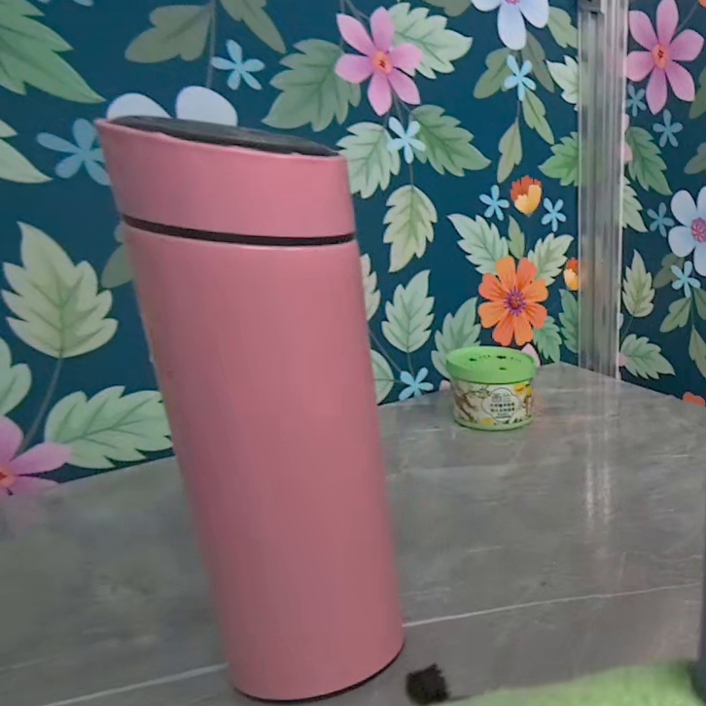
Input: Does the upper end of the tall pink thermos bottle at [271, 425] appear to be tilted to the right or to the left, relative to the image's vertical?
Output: left
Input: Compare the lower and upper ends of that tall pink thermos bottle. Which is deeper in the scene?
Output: lower
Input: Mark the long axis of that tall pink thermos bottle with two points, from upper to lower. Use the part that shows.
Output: [217, 125] and [319, 696]
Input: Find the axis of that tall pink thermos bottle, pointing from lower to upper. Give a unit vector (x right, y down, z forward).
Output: x=-0.05, y=-0.96, z=-0.28
